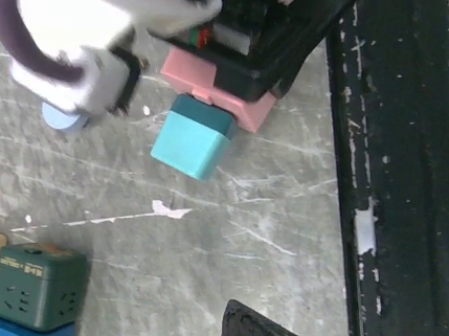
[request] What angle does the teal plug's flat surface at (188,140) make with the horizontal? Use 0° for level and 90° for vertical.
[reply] 5°
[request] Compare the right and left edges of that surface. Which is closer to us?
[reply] right
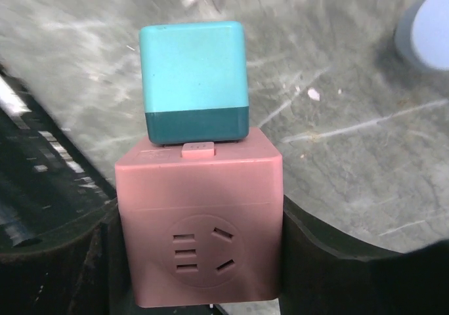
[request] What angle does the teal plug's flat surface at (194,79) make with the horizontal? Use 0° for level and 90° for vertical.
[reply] 4°
